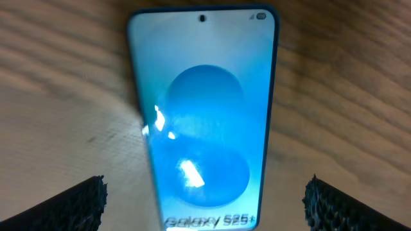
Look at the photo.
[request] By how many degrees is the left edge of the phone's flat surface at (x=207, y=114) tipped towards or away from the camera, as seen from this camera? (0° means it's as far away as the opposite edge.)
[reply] 3° towards
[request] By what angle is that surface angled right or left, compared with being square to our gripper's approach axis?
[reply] 3° right
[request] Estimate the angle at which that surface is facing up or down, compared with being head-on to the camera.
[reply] 23° down
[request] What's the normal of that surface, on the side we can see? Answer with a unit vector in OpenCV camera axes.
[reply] (0.04, 0.40, -0.92)
